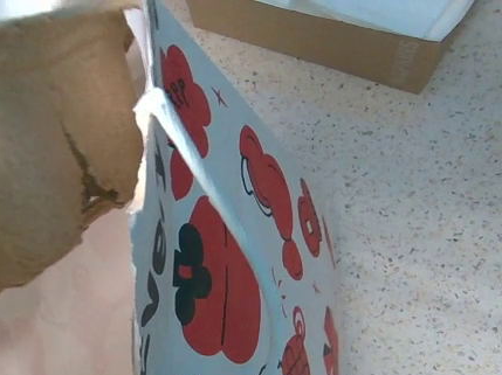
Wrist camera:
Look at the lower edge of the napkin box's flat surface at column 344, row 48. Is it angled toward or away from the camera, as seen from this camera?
Away from the camera.
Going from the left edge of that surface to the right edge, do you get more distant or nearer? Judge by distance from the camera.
Nearer.
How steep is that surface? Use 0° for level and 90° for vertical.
89 deg.
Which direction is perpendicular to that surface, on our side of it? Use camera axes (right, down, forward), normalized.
[-0.48, 0.82, -0.31]
